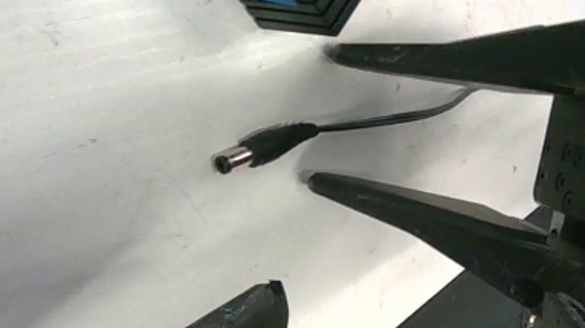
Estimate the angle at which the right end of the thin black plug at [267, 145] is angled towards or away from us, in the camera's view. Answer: away from us by 40 deg
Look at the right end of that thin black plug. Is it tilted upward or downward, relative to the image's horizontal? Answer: upward
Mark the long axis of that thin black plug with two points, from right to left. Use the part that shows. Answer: [318, 125] and [214, 165]
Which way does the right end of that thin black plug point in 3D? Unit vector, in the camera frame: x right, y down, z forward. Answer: x=0.69, y=-0.31, z=0.65
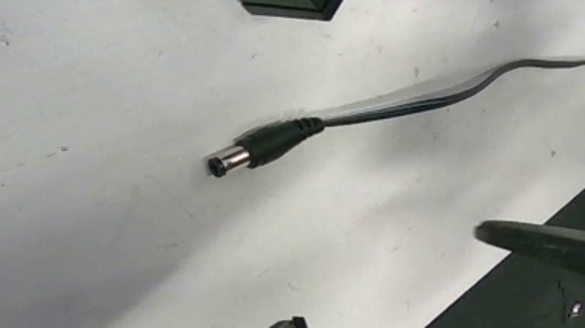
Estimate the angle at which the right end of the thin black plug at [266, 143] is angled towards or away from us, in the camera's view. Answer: away from us by 31 deg
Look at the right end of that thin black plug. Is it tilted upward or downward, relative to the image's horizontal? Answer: upward
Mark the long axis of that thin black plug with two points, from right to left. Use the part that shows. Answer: [323, 120] and [208, 168]
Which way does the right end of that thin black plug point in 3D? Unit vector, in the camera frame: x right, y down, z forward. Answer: x=0.77, y=-0.36, z=0.53
